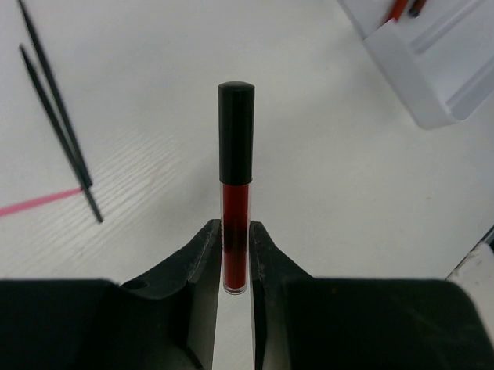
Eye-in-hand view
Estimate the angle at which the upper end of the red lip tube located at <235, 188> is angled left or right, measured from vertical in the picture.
0 deg
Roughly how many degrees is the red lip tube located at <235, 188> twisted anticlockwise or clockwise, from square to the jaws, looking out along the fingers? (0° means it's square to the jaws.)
1 deg clockwise
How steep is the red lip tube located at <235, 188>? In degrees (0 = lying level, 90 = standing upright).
32 deg
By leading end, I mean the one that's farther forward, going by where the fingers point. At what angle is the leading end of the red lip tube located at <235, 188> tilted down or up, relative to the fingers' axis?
72 deg up
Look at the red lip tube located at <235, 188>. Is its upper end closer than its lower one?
yes
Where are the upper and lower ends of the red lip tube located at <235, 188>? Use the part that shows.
<236, 82> and <234, 293>
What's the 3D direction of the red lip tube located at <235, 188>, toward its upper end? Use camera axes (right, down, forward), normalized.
x=0.02, y=-0.85, z=-0.52
